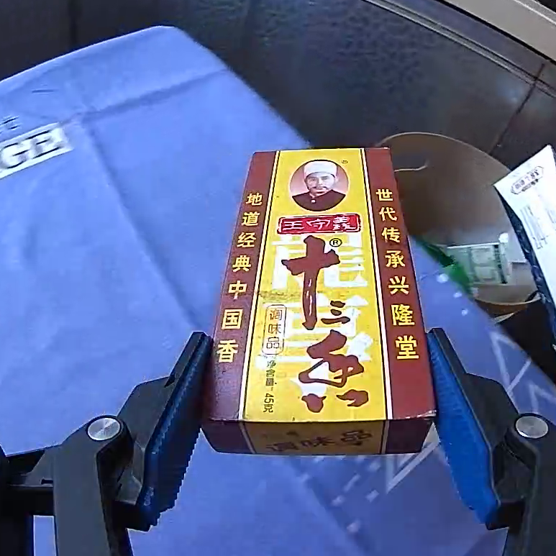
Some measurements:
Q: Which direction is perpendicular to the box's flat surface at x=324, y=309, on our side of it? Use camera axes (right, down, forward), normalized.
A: (-0.12, -0.61, -0.78)
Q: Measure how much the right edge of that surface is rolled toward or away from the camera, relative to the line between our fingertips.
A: 4 deg toward
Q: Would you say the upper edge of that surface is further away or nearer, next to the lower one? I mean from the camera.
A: further away
